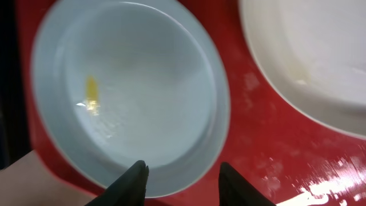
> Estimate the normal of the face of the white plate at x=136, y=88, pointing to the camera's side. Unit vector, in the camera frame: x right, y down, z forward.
(-0.26, 0.25, -0.93)
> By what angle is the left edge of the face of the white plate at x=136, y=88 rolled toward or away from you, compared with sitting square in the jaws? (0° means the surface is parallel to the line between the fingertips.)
away by 15 deg
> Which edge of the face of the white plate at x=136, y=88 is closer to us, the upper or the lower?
upper
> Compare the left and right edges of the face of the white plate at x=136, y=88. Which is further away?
left
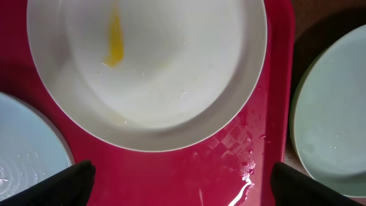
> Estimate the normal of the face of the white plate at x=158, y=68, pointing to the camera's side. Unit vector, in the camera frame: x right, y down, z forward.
(0.09, 0.22, -0.97)
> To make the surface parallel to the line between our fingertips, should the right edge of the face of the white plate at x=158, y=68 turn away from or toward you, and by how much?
turn it toward me by 5 deg
